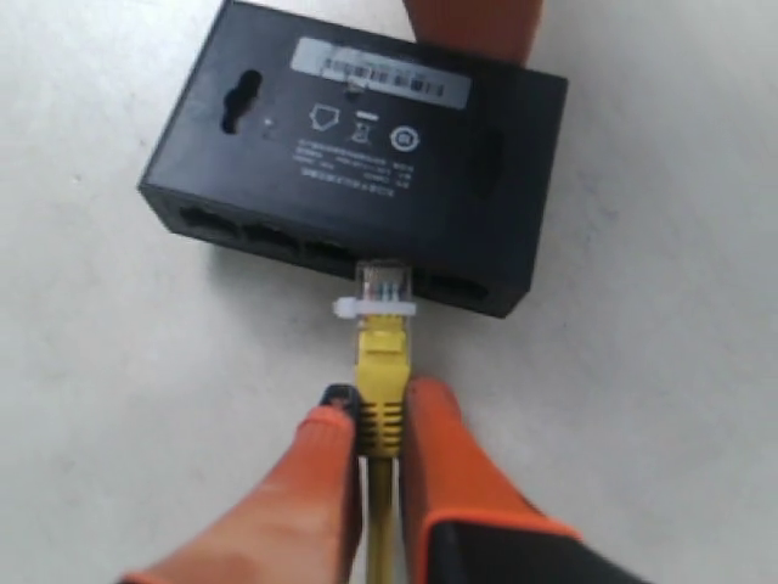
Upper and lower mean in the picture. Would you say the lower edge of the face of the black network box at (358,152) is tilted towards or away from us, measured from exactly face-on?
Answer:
towards
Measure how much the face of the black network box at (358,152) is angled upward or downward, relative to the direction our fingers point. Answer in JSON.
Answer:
{"direction": "up", "degrees": 30}
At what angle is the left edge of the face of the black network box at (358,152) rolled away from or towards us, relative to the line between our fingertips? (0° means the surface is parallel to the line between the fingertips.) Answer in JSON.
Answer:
{"direction": "away", "degrees": 2}
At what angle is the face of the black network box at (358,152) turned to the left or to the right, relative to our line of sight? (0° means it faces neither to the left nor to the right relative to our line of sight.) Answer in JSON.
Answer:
{"direction": "left", "degrees": 3}
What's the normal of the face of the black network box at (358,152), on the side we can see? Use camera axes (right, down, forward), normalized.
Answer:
(-0.01, -0.13, -0.99)
